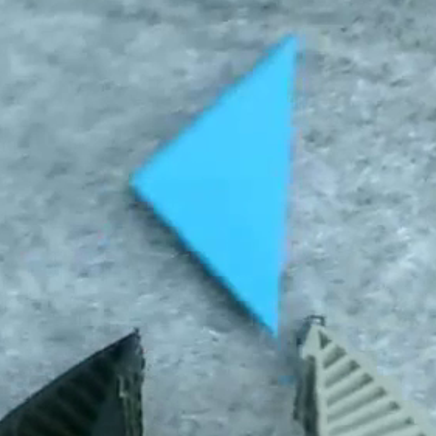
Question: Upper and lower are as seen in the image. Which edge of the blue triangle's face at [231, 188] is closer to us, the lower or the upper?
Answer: upper

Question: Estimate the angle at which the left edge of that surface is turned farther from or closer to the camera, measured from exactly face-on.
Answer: closer by 5°

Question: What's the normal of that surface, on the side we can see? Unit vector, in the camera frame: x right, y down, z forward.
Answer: (0.07, 0.22, -0.97)

